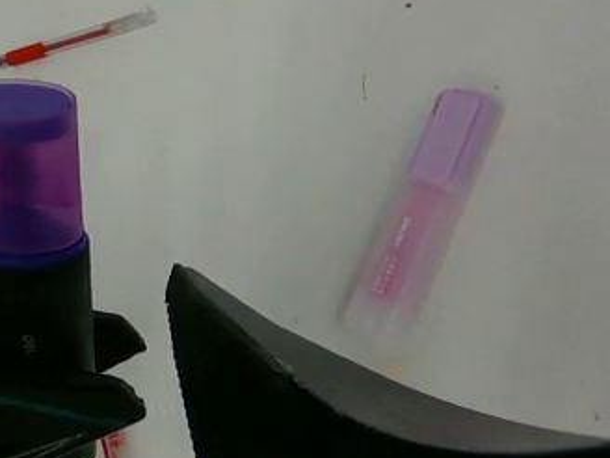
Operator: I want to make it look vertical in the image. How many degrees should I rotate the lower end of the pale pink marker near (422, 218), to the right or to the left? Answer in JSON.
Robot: {"turn": "right", "degrees": 23}
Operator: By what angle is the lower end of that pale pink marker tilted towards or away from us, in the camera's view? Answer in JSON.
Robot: {"direction": "towards", "degrees": 6}
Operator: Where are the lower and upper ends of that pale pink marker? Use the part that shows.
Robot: (372, 337) and (475, 92)
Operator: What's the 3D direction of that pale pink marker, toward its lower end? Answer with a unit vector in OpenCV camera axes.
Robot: [-0.37, 0.93, -0.04]
